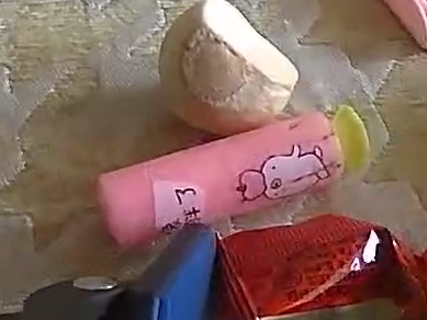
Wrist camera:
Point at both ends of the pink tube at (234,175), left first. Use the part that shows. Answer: (101,214) and (367,134)
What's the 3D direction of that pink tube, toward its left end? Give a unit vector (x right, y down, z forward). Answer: [-0.92, 0.27, -0.27]
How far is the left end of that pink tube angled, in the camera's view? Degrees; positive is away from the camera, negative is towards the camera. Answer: -18
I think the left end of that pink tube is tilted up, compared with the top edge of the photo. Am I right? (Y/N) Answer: N
